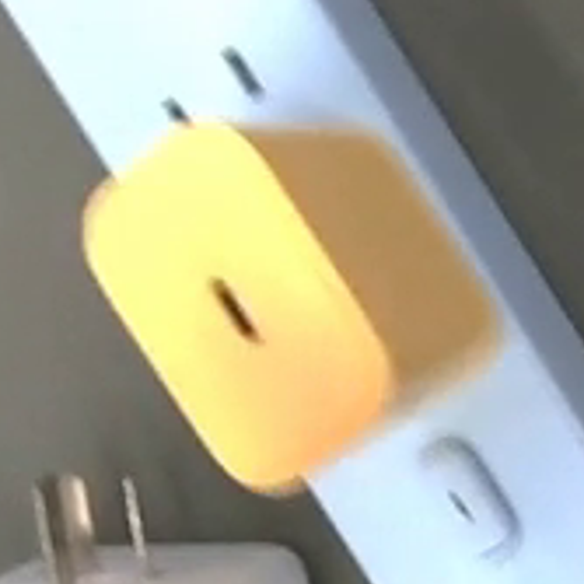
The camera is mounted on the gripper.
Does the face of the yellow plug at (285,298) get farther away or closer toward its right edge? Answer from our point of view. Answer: Closer
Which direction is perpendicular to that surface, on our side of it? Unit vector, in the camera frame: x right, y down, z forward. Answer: x=-0.43, y=0.11, z=-0.89
